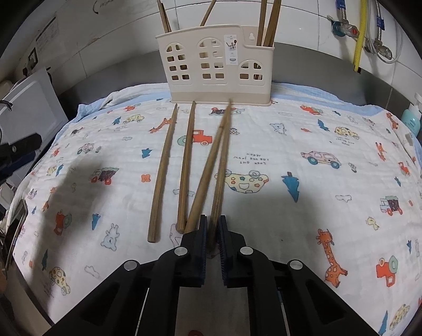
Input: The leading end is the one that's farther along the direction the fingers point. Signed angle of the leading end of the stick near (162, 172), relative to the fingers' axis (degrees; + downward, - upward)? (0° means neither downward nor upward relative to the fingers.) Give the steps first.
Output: Ends: upper (178, 104); lower (152, 242)
Axis, lower to upper (right, down, forward): (-0.05, -0.73, 0.69)
Fingers: (0.00, -0.19, 0.98)
Result: -36
